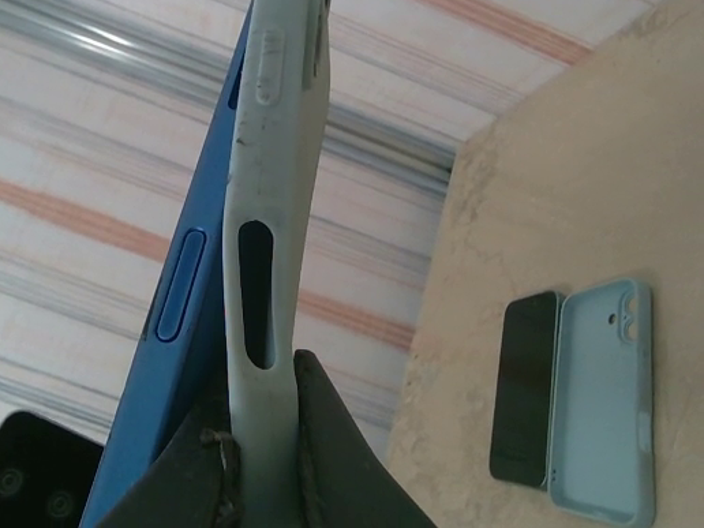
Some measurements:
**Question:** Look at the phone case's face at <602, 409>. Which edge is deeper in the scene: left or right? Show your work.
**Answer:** Normal (right, down, forward): [-0.91, -0.33, -0.25]
Result: The left edge.

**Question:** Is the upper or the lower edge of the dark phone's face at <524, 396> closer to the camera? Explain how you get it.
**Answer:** Normal (right, down, forward): [-0.91, -0.31, -0.26]
Result: The lower edge.

